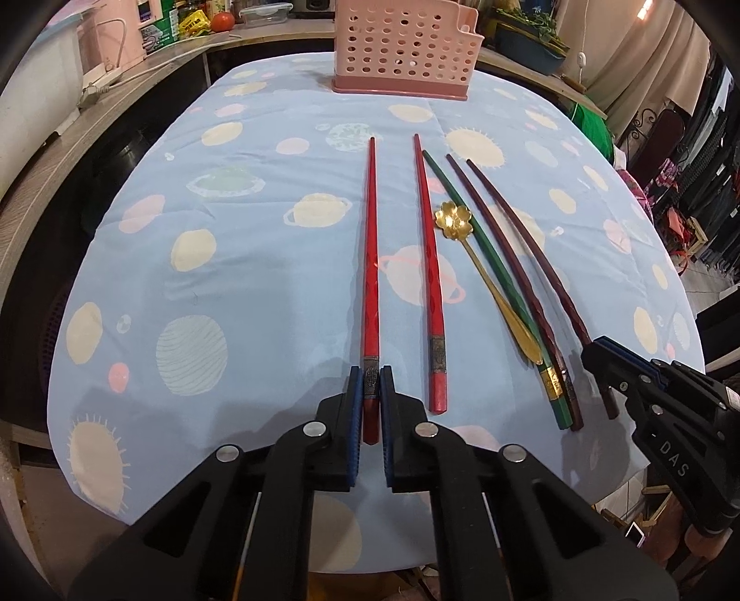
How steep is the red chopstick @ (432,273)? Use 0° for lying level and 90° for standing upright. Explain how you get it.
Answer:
Ends: upper (415,134); lower (439,413)
Axis, lower to upper (right, down, forward): (0.04, -0.88, 0.46)
Up: (0.09, -0.45, -0.89)
Result: 1 deg.
